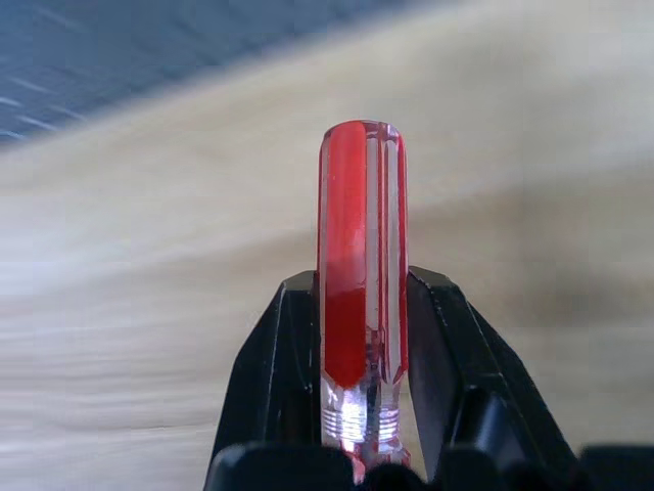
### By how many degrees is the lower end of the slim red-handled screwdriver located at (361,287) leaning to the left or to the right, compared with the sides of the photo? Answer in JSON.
{"direction": "none", "degrees": 0}

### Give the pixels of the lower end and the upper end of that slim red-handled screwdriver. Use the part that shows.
(362,466) and (360,120)

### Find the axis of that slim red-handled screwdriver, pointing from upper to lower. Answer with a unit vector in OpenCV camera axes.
(-0.01, 0.98, -0.18)

